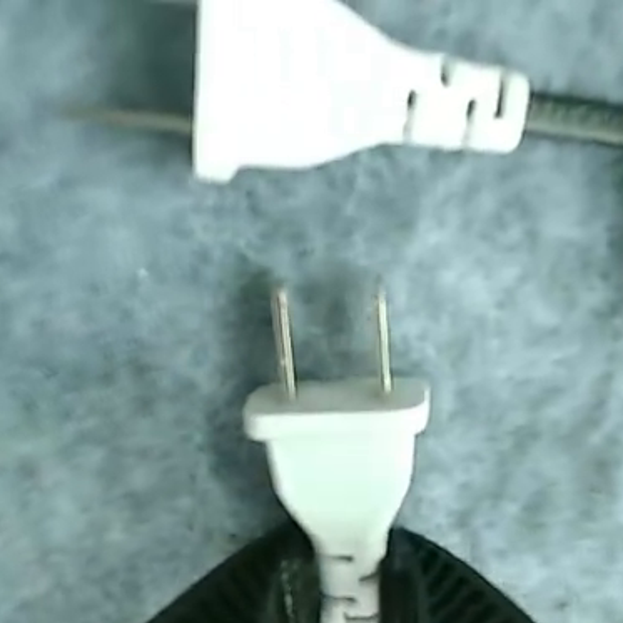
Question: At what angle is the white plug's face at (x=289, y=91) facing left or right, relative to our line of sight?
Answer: right by 8°

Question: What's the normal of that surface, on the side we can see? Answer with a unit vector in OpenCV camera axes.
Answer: (0.15, 0.34, -0.93)

